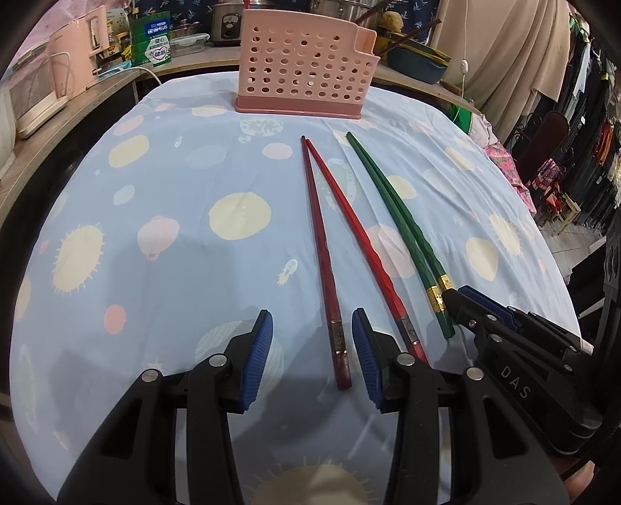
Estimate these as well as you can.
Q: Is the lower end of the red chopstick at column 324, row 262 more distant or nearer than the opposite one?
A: Nearer.
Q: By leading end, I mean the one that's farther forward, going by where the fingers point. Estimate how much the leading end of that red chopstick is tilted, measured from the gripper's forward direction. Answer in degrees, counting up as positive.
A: 42
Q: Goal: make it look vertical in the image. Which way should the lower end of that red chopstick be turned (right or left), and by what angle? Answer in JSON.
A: {"turn": "left", "degrees": 9}
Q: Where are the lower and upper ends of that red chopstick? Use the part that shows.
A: column 344, row 389 and column 302, row 136
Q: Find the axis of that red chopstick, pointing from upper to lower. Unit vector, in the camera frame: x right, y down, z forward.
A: x=0.11, y=0.83, z=-0.54
